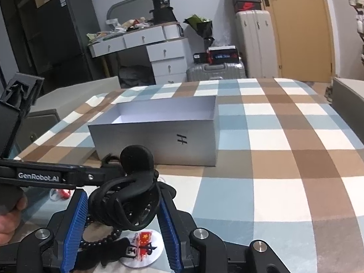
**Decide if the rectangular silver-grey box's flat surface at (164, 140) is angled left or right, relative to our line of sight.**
left

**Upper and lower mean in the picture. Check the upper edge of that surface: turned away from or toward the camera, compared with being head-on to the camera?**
toward

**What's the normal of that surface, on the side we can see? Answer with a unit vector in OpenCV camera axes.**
(-0.21, 0.46, -0.86)

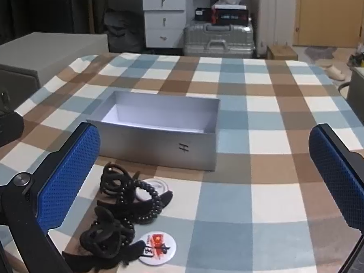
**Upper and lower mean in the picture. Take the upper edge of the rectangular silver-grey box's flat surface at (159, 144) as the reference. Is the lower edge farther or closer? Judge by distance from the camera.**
farther

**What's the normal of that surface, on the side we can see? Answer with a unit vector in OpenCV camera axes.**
(-0.18, 0.59, -0.79)

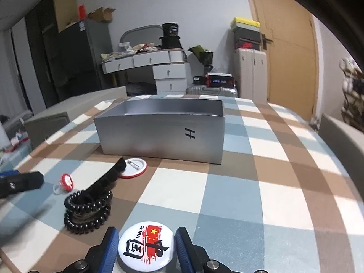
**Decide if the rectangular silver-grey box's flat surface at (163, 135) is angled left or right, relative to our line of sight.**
left

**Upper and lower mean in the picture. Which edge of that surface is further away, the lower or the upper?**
lower

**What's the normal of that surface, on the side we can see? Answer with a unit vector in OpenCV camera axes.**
(-0.21, 0.40, -0.89)

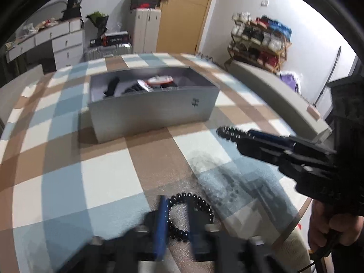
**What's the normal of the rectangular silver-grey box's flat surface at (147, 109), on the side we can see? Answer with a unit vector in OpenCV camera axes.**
(0.46, 0.68, -0.58)

